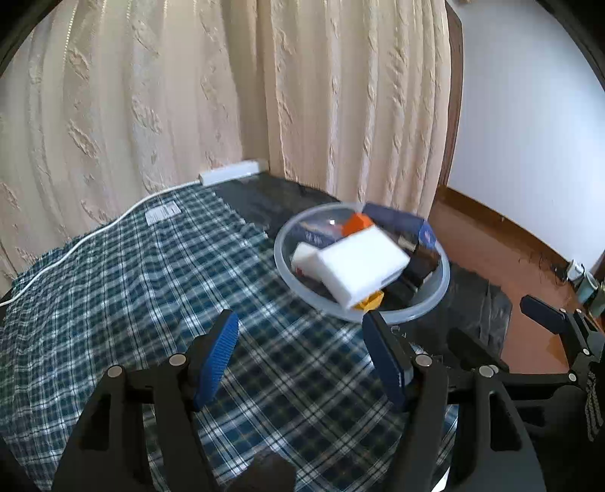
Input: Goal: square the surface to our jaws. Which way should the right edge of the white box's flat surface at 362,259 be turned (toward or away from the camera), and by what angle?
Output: Turn it toward the camera by 3°
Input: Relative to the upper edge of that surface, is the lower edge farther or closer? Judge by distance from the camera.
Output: Closer
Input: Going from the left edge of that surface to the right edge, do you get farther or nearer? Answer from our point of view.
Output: Farther
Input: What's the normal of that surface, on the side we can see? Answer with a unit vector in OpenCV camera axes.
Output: x=0.08, y=-0.66, z=-0.75
